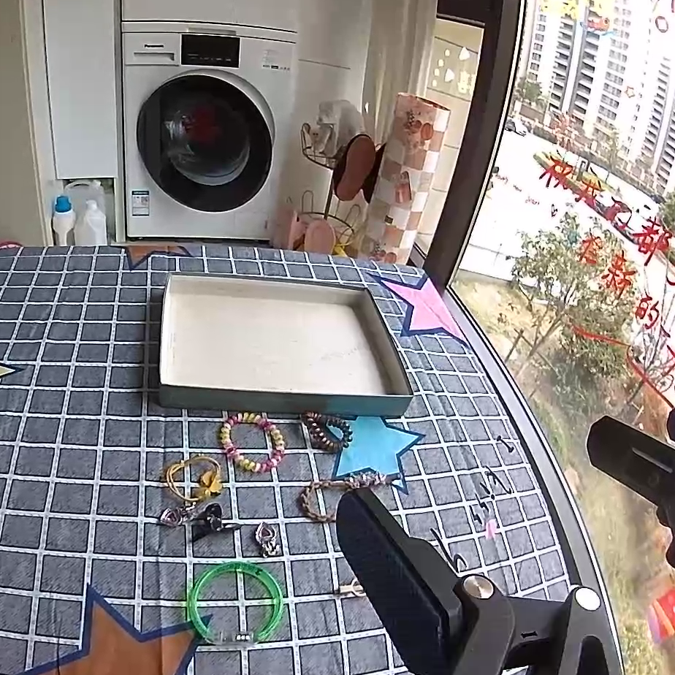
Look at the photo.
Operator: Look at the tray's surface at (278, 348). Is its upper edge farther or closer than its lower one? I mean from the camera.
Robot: farther
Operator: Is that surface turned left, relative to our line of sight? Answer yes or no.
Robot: no
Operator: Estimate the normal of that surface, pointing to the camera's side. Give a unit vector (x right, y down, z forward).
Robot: (0.27, -0.75, -0.61)
